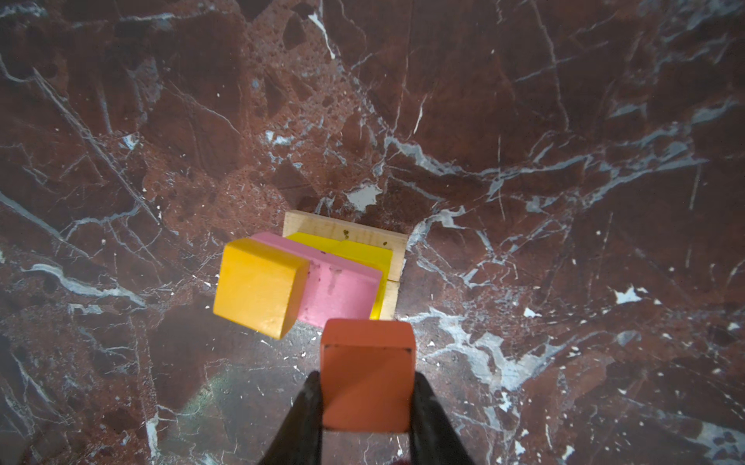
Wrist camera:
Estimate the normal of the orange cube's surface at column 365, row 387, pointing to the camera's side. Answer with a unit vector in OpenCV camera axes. (0.00, 0.14, -0.99)
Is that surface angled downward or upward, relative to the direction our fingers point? upward
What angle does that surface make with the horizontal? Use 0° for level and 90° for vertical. 9 deg
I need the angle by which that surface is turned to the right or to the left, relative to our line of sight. 2 deg to the left
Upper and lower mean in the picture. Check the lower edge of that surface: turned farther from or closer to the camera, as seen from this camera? farther from the camera
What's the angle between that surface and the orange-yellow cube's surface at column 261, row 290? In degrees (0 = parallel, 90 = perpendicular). 8 deg
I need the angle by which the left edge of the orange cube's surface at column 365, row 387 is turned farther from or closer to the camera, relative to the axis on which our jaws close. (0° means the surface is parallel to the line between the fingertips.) 2 deg farther from the camera
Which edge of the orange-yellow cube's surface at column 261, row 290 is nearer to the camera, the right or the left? the right edge
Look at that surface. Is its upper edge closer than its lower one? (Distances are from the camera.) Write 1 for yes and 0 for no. 1
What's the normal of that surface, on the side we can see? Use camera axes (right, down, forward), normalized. (-0.14, 0.13, -0.98)
